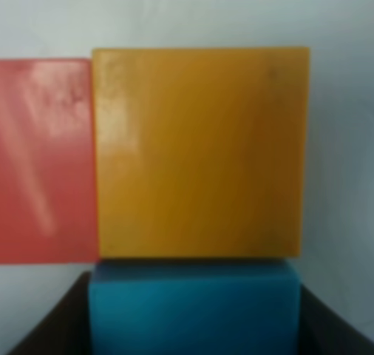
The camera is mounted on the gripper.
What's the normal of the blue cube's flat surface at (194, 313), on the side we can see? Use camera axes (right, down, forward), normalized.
(0.07, 0.20, -0.98)
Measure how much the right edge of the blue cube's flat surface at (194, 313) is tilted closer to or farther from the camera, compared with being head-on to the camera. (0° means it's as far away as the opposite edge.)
5° farther
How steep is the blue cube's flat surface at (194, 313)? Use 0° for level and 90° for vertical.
2°
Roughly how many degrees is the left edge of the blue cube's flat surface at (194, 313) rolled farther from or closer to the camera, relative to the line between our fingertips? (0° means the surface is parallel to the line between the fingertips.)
1° farther
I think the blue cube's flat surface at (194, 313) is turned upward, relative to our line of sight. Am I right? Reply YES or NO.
NO
